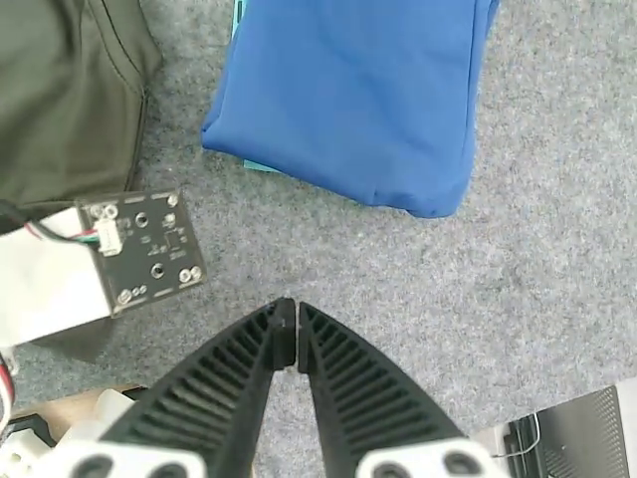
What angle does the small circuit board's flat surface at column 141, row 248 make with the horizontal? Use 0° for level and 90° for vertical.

32 degrees

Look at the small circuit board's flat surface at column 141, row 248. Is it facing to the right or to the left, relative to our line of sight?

Right

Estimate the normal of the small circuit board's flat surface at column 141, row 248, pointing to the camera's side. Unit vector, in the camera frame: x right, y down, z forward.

x=0.74, y=-0.13, z=-0.66

